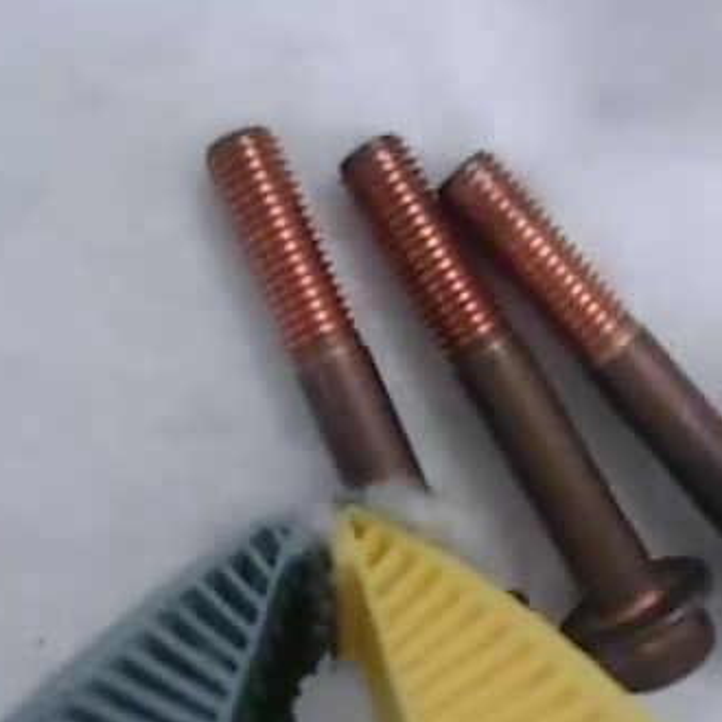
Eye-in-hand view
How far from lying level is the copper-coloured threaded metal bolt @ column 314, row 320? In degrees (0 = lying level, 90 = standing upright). 3 deg
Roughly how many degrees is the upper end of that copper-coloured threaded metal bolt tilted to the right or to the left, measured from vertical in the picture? left by 24 deg
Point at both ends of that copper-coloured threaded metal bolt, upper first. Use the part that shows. column 231, row 133 and column 394, row 502
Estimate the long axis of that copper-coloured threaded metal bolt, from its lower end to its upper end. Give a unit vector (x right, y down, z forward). [-0.40, -0.91, -0.02]
